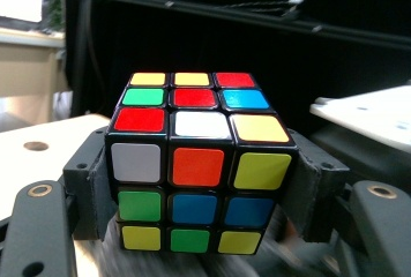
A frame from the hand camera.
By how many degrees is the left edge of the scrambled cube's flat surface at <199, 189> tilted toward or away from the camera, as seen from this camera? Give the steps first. Normal (right, down, forward): (0.08, 0.51, -0.86)
Result: 4° toward
